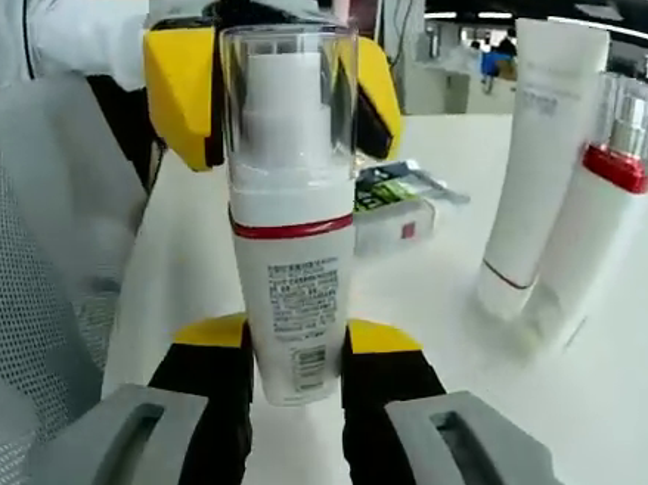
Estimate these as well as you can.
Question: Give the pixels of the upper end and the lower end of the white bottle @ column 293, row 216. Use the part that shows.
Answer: column 290, row 26 and column 298, row 404

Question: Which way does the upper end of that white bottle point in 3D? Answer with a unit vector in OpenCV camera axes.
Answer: [0.02, -0.88, -0.48]

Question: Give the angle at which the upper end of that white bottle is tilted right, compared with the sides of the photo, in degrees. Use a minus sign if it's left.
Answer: -1

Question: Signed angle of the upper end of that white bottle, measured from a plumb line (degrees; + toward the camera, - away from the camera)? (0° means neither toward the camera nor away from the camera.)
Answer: -8

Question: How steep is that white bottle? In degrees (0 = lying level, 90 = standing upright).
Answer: 82 degrees.

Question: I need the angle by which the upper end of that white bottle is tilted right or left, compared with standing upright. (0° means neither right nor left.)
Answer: 0 degrees.

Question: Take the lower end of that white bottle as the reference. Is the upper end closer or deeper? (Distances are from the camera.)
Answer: Closer.

